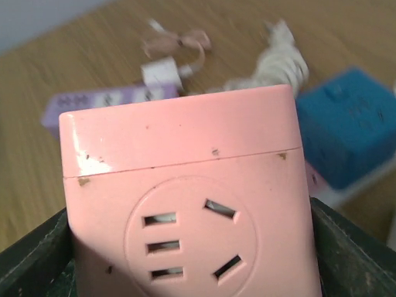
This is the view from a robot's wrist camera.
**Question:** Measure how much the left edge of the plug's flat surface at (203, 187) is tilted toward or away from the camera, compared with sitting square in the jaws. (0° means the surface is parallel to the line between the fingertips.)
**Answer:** 2° toward

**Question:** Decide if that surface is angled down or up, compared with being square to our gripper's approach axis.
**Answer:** up

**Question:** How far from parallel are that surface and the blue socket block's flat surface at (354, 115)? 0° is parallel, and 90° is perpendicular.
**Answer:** 38°

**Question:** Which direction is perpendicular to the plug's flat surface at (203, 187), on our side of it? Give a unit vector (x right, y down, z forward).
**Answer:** [0.03, 0.06, -1.00]

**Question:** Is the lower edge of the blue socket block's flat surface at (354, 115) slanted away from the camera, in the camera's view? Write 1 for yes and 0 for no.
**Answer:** 0

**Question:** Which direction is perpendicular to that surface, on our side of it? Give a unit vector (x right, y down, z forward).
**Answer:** [-0.20, -0.53, -0.83]

